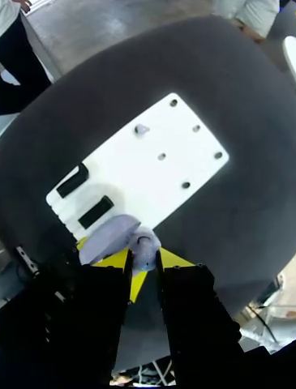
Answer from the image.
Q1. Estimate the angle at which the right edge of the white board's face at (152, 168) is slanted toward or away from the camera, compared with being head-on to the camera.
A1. 5 degrees away

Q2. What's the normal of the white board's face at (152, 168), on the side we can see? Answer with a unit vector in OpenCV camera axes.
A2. x=0.06, y=0.03, z=-1.00

